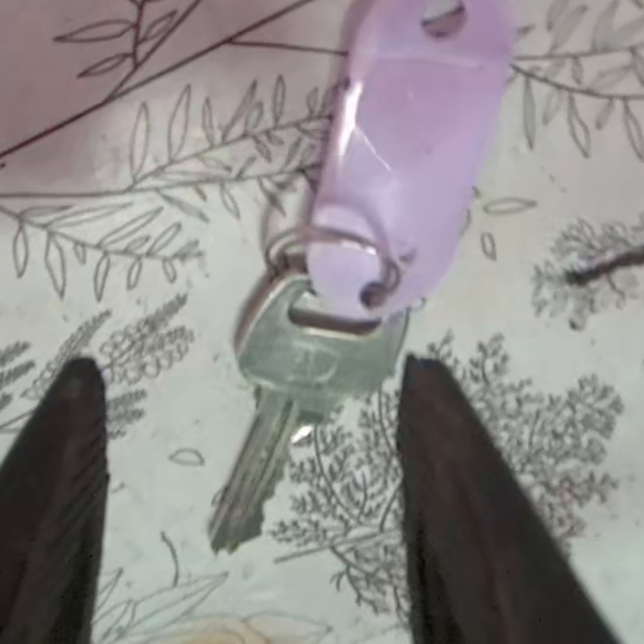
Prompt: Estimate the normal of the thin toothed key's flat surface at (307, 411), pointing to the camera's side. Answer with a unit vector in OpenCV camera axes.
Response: [0.20, 0.73, -0.65]

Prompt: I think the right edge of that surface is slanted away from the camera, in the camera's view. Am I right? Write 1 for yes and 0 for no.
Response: 1

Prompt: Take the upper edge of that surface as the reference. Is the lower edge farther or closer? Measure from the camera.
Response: farther

